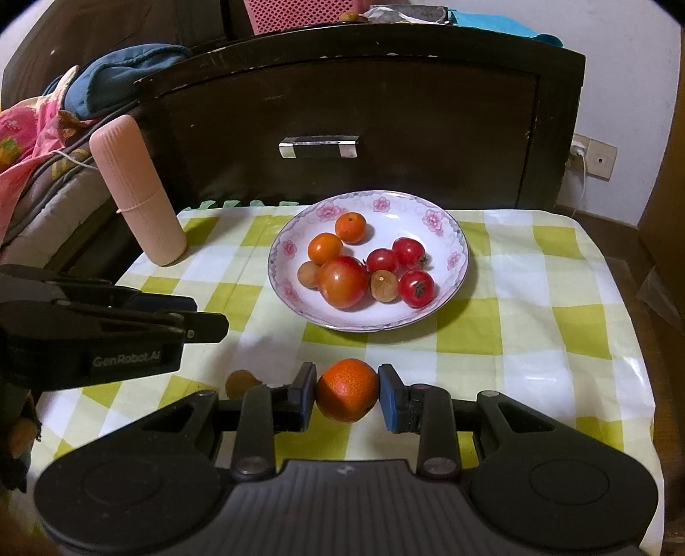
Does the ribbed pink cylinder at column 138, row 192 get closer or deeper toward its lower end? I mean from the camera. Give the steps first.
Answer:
Ends: lower column 174, row 260; upper column 108, row 122
Axis, upper to lower (right, down, forward): x=0.09, y=0.69, z=0.72
Result: deeper
